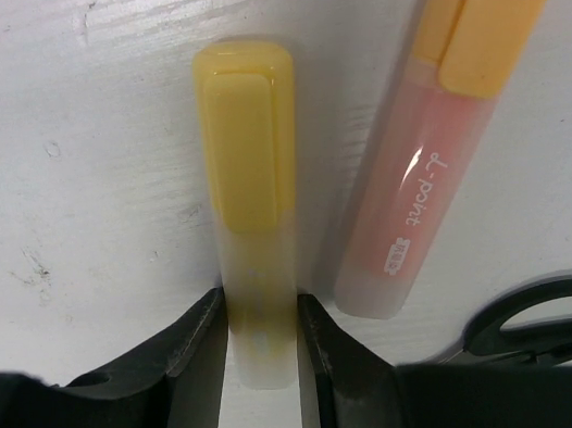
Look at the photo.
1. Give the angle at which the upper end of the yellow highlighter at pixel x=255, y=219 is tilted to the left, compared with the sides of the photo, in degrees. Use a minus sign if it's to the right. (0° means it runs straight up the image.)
5
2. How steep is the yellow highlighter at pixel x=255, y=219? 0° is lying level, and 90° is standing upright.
4°
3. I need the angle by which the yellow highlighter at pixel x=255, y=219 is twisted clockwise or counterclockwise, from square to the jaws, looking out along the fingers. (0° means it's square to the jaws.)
CCW by 3°
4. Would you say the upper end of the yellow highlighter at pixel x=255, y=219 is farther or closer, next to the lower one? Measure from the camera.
closer
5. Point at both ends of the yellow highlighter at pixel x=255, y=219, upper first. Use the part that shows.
x=238, y=41 and x=271, y=388
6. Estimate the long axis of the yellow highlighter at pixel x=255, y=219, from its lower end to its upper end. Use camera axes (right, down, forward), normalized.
[-0.03, -0.82, -0.56]
